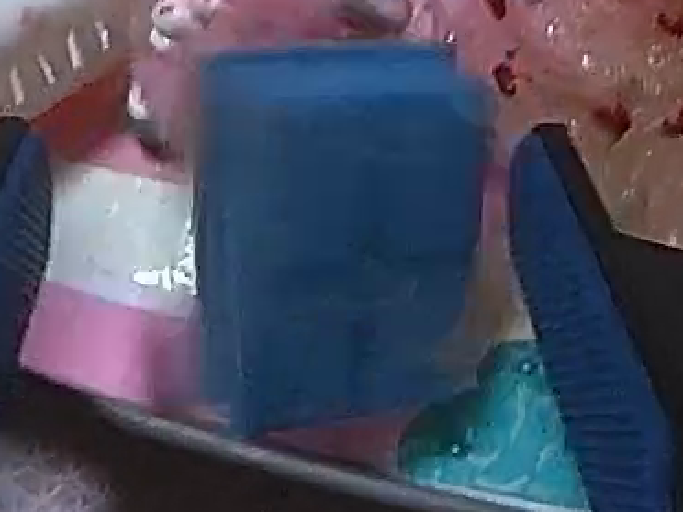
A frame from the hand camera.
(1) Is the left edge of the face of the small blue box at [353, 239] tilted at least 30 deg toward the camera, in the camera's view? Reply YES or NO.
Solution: NO
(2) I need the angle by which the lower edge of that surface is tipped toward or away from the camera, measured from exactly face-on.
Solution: 7 deg away
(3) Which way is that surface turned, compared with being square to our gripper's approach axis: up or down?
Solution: up
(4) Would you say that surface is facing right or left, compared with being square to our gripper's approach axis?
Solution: right
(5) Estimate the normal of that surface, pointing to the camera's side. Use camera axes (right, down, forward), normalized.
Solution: x=0.26, y=0.13, z=-0.96
